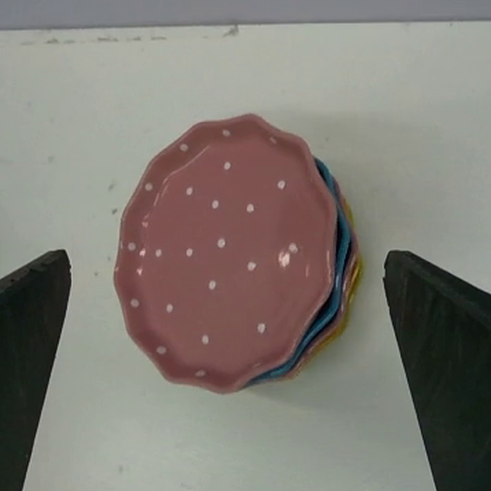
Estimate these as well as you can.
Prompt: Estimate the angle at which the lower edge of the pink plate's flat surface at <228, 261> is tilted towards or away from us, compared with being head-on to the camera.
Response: 8° towards us.

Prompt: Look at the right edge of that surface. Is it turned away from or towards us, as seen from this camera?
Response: Towards us.

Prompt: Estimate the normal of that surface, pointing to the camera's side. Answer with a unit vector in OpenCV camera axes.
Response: [-0.53, -0.14, -0.84]

